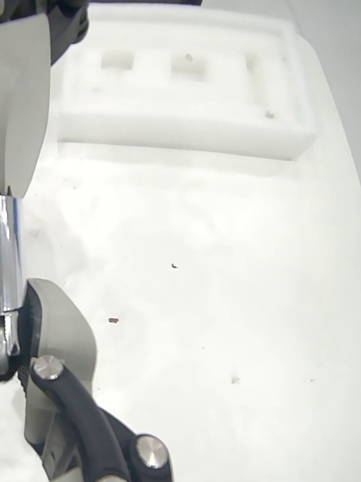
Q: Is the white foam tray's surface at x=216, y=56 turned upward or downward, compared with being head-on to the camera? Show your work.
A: Normal (right, down, forward): (0.35, -0.38, -0.85)
Result: upward
